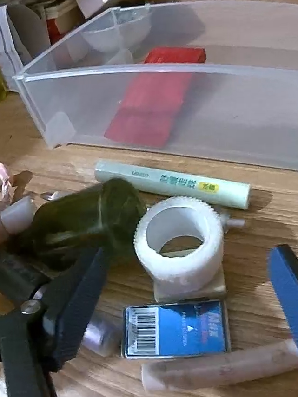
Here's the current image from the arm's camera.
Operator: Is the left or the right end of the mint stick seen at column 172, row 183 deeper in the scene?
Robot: Left.
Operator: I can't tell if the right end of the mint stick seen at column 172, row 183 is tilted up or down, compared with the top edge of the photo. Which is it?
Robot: Down.
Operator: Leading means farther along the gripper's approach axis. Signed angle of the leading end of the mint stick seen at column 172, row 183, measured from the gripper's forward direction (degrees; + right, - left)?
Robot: -67
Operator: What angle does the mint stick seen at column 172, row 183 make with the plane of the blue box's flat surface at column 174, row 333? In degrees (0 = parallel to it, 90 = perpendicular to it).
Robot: 1 degree.
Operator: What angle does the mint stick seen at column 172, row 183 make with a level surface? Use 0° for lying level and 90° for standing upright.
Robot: 0 degrees.
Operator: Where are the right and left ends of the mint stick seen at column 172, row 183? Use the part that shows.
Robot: column 250, row 200 and column 95, row 166
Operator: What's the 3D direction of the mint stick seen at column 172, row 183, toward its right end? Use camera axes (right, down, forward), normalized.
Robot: x=0.87, y=0.22, z=-0.45
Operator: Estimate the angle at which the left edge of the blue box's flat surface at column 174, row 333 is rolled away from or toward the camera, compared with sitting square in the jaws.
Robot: 8 degrees away.
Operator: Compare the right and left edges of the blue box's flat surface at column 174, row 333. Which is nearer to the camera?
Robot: Right.
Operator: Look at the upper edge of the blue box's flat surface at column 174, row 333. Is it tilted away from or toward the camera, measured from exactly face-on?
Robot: Away.
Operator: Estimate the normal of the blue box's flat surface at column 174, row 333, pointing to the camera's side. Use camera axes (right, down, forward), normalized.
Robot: x=-0.23, y=-0.60, z=-0.77
